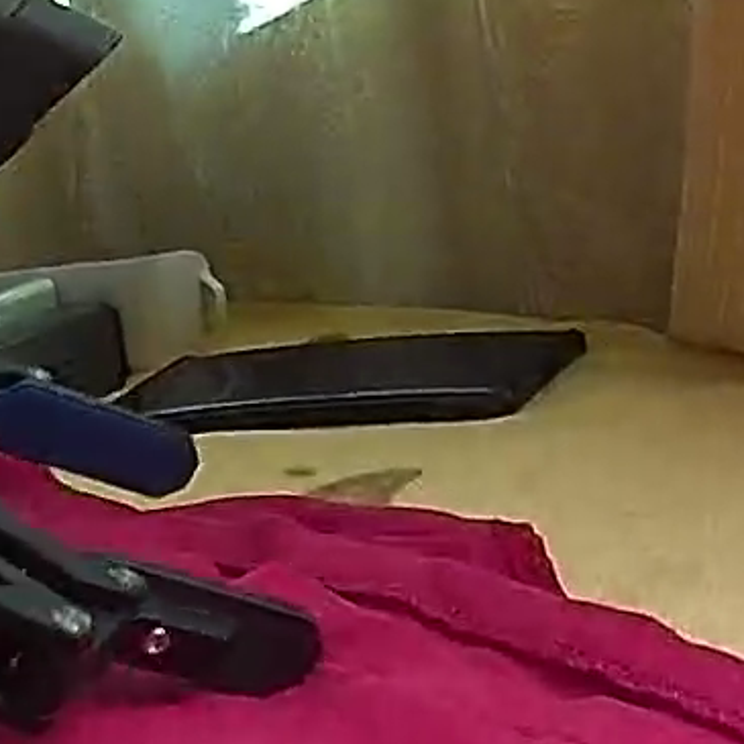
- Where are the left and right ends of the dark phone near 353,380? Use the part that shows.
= 123,404 and 584,374
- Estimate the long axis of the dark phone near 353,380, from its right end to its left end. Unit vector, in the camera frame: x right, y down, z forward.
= (-0.88, 0.02, 0.47)
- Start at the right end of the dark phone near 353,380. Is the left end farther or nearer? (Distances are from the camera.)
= farther
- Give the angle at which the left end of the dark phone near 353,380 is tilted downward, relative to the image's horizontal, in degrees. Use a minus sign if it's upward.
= 4
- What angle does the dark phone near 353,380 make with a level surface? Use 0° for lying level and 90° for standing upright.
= 4°
